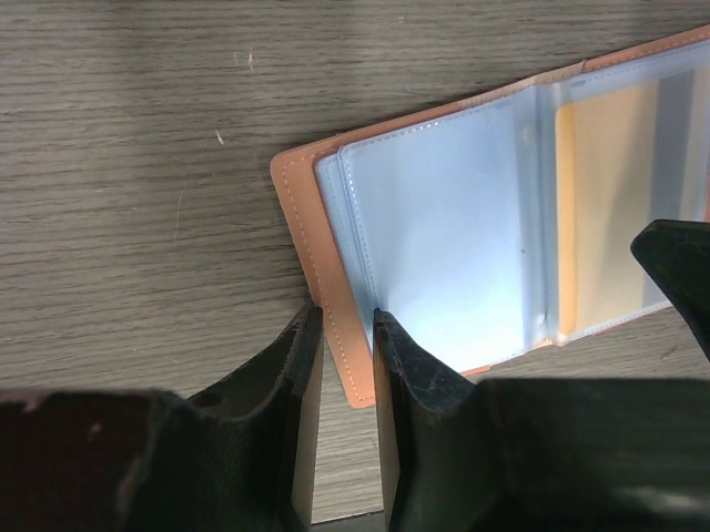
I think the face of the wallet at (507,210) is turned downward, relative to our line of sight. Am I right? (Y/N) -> Y
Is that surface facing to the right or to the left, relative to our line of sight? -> right
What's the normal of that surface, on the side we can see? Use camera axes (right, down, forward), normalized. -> (0.18, 0.38, -0.91)
